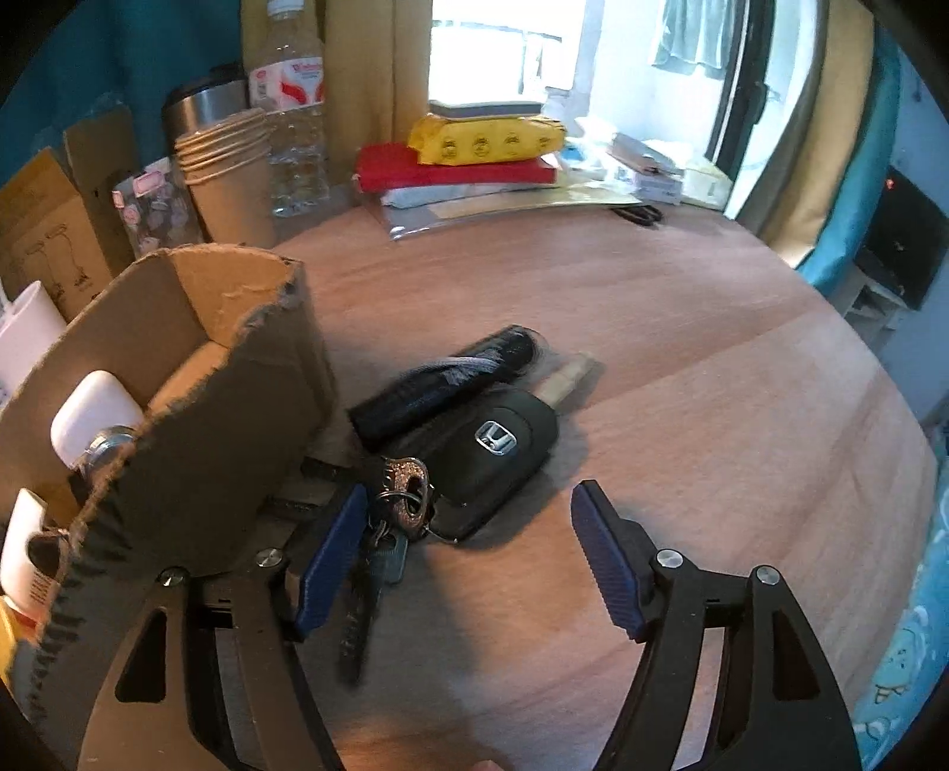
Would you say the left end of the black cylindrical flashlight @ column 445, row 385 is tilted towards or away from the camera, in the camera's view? towards the camera
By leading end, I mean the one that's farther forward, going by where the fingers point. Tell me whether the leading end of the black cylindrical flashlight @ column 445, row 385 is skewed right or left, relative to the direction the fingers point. right
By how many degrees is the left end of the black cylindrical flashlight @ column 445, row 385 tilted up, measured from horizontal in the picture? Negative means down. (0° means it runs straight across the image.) -28
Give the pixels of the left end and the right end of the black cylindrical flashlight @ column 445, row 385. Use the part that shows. column 355, row 433 and column 536, row 337
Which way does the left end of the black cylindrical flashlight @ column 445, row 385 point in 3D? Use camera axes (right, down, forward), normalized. (-0.82, 0.45, -0.36)
